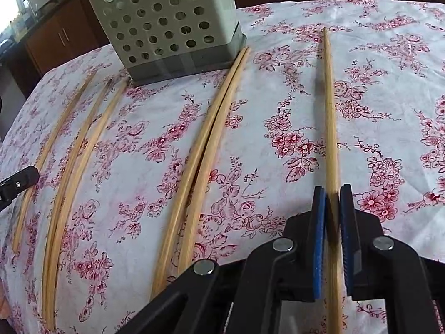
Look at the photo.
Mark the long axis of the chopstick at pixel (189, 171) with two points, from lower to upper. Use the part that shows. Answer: (157, 300) and (245, 46)
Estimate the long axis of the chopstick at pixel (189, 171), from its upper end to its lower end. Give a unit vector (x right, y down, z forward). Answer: [-0.27, 0.85, -0.46]
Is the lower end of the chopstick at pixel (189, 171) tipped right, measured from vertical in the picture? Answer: no
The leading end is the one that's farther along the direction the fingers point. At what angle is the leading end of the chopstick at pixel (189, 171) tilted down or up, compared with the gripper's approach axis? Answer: 35 degrees up
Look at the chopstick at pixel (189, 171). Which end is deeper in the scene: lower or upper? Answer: upper
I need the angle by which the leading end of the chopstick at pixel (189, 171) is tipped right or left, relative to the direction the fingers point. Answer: 2 degrees right
